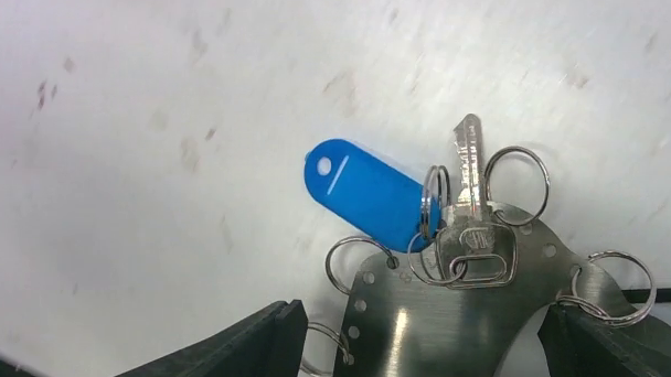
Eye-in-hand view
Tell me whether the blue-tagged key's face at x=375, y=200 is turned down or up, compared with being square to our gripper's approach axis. up
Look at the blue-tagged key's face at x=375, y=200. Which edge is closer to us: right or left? right
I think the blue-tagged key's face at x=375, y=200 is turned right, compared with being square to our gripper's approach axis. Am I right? no
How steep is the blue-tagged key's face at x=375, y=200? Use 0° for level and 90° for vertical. 3°
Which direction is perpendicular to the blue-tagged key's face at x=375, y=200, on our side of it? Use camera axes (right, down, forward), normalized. x=-0.38, y=-0.03, z=-0.92
